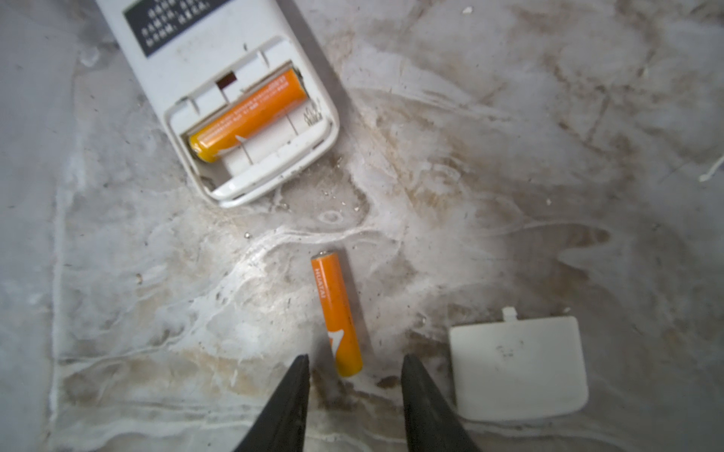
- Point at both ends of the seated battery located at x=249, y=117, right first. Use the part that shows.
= x=301, y=83 and x=195, y=153
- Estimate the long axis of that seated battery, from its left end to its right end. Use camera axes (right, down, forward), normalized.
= x=0.86, y=-0.51, z=-0.02
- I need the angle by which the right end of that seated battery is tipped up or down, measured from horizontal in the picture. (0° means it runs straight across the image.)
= up by 33 deg
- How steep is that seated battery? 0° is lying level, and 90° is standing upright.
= 0 deg
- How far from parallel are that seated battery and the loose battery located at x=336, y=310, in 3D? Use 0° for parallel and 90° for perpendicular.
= 74 deg
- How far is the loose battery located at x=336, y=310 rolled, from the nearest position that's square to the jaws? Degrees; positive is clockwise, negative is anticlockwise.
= -16
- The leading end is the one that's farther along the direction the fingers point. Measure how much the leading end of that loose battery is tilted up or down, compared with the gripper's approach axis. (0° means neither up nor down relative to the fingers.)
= up by 63 deg
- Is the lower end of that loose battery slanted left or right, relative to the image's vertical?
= right
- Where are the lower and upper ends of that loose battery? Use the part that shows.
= x=351, y=375 and x=322, y=252
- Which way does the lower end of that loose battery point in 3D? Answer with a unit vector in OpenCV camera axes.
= x=0.25, y=0.97, z=0.01
